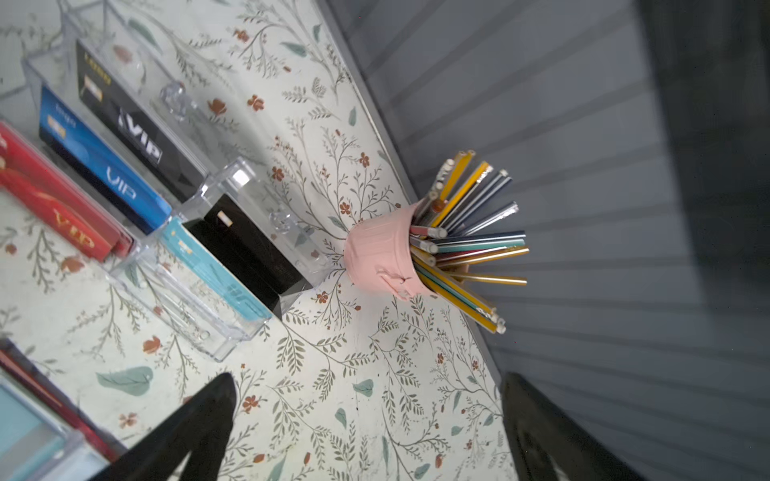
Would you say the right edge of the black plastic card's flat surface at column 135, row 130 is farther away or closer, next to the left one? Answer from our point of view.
closer

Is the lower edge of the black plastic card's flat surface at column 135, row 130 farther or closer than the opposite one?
farther

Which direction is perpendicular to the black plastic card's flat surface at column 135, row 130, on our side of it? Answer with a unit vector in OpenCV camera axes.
x=-0.35, y=0.63, z=-0.69

